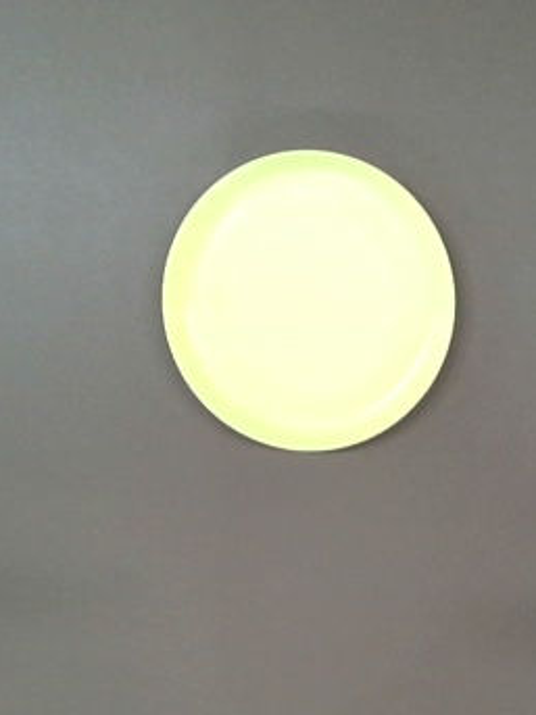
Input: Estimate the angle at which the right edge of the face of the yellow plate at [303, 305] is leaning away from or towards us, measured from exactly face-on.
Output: towards us by 6 degrees
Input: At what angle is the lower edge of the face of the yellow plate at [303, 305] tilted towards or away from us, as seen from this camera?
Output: 0 degrees
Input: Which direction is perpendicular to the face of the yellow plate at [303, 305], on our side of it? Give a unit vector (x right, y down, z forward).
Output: [-0.14, 0.06, -0.99]
